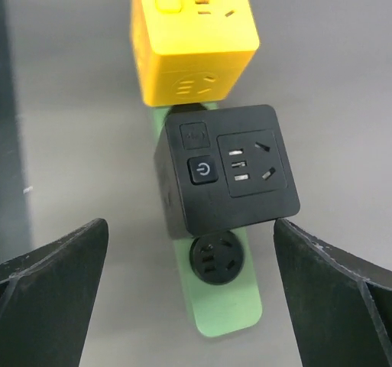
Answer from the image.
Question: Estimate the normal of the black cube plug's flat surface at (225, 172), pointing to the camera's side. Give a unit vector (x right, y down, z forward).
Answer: [0.19, -0.20, -0.96]

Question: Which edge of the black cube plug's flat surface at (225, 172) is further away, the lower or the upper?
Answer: upper

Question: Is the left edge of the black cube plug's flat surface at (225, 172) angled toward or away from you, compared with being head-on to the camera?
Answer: toward

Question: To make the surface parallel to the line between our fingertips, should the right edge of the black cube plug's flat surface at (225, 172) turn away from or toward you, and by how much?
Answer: turn it 11 degrees toward me

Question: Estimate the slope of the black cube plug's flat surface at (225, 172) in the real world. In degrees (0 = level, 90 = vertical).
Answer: 0 degrees

